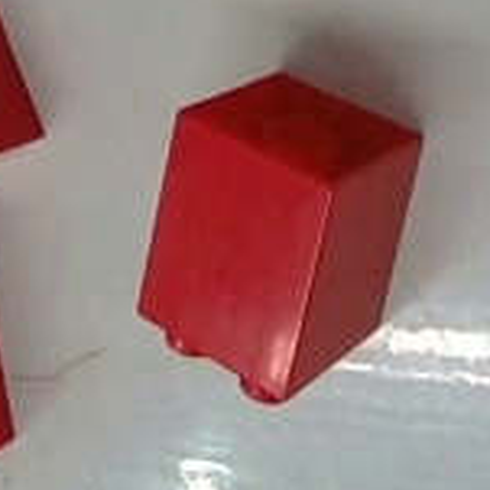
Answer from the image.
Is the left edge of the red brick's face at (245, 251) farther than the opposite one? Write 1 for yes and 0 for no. 1
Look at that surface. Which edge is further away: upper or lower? the lower edge
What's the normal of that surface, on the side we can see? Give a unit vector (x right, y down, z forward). x=-0.56, y=0.30, z=-0.77
